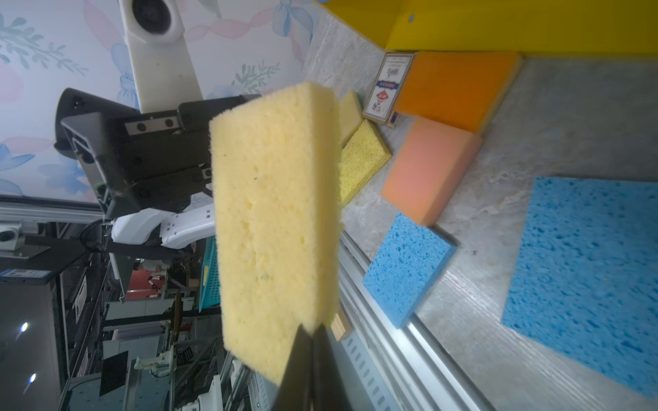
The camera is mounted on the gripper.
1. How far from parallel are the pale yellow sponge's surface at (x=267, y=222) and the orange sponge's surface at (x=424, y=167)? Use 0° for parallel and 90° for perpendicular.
24°
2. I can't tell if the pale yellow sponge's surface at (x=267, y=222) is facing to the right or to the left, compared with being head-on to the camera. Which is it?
to the left
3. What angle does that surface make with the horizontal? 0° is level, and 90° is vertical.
24°
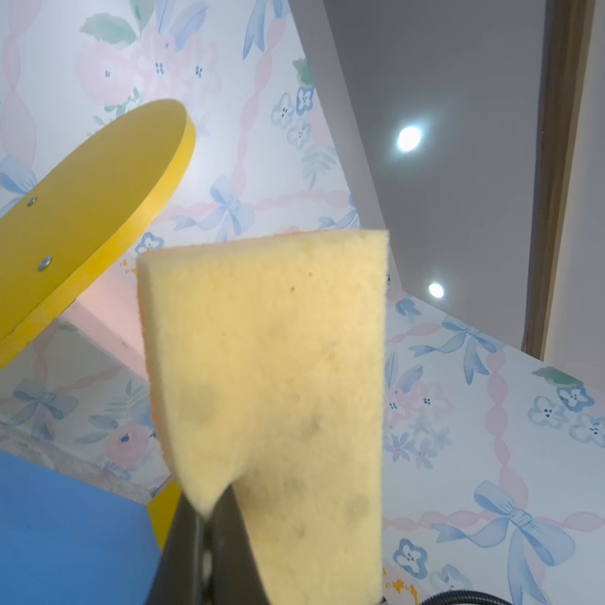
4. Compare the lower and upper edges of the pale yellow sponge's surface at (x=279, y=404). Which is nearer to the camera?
the upper edge
